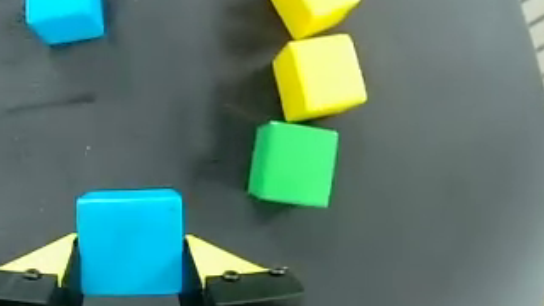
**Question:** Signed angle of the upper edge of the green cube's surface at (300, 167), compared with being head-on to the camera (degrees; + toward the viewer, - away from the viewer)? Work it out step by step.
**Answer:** Normal (right, down, forward): (0.24, -0.06, -0.97)
Result: -1

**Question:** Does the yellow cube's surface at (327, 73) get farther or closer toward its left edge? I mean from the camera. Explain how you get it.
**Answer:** Normal (right, down, forward): (0.23, -0.04, -0.97)
Result: Closer

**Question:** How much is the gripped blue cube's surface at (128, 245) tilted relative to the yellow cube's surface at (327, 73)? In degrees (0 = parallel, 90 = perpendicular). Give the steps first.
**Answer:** Normal (right, down, forward): (0.33, -0.08, -0.94)
Other normal: (0.23, -0.04, -0.97)
Result: 6°

